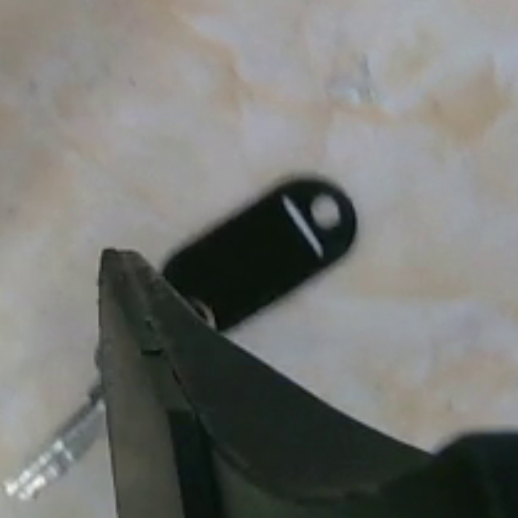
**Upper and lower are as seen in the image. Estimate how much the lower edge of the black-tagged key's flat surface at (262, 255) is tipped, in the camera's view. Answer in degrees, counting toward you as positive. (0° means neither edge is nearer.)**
5

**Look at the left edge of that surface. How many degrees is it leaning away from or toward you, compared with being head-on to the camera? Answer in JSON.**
{"direction": "toward", "degrees": 4}

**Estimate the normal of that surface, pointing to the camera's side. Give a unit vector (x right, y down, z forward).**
[0.07, -0.08, -0.99]

